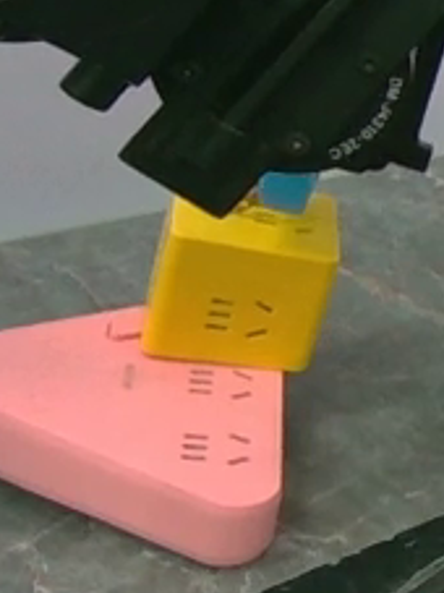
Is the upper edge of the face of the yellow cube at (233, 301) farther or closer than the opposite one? closer
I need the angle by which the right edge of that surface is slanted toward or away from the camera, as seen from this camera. toward by 8°
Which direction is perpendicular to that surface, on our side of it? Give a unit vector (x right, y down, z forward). x=-0.13, y=0.52, z=-0.84
